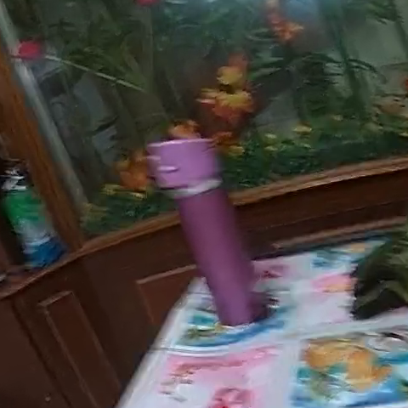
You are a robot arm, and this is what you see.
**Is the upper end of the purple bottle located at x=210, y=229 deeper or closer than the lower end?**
closer

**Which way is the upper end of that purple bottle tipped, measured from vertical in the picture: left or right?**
left

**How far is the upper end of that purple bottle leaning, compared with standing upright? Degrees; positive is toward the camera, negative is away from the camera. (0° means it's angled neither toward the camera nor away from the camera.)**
-1

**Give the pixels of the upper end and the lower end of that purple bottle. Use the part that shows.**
x=172, y=135 and x=248, y=324

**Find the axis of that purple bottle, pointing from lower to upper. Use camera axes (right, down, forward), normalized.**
[-0.36, -0.92, -0.18]

